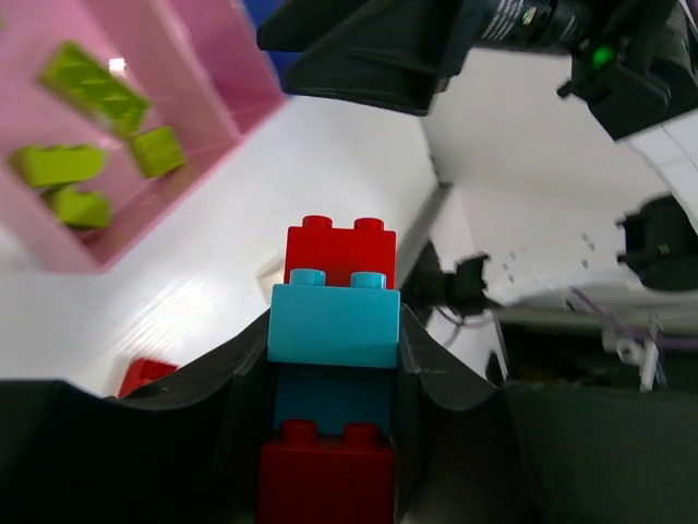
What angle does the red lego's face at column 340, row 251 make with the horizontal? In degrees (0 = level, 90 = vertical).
54 deg
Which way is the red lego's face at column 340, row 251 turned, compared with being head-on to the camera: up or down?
up
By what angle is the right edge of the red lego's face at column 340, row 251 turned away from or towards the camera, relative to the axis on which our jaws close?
2 deg away from the camera
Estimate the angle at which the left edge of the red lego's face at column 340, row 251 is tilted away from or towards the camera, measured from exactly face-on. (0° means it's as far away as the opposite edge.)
1 deg towards the camera
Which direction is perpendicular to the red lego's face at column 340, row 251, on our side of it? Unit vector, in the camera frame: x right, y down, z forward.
(0.03, -0.24, -0.97)
